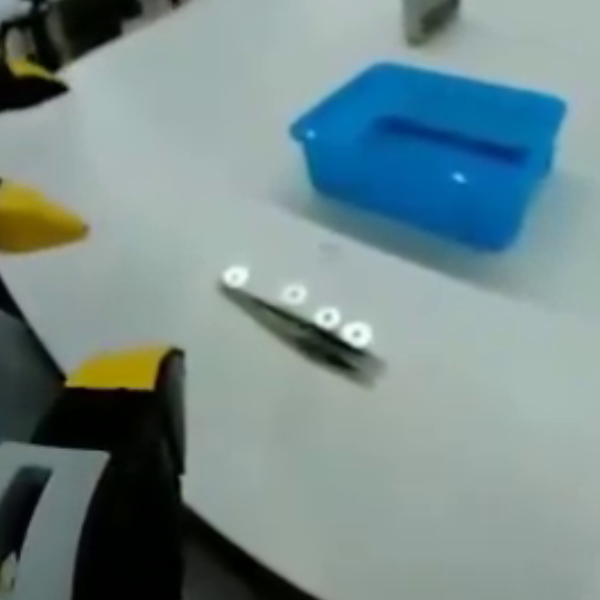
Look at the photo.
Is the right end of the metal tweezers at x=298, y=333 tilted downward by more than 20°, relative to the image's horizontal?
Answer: Yep.
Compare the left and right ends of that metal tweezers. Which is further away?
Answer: The left end.
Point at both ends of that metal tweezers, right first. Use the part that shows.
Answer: x=378, y=376 and x=221, y=284
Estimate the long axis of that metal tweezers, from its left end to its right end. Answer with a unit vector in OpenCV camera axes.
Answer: [0.74, 0.40, -0.53]
